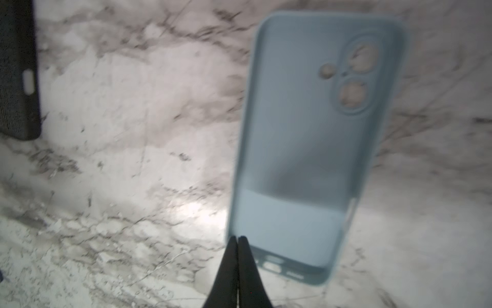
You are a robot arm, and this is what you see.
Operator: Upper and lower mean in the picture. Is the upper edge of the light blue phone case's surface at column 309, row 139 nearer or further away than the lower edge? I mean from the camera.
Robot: nearer
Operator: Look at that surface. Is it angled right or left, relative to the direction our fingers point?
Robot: left
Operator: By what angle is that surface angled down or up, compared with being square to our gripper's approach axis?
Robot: up by 15 degrees
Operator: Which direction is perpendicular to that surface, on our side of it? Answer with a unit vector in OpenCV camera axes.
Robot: x=-0.20, y=0.22, z=-0.95
